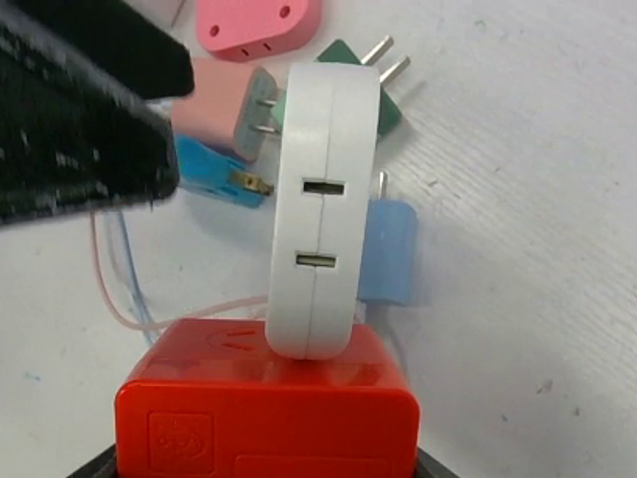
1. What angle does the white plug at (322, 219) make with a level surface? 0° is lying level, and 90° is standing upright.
14 degrees
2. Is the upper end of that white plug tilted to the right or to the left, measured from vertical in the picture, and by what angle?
4 degrees right
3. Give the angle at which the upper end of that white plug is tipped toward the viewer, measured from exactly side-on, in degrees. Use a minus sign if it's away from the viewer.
2
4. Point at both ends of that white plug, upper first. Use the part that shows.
(334, 64) and (312, 359)
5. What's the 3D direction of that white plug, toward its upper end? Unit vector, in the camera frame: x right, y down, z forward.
(0.07, -1.00, -0.06)
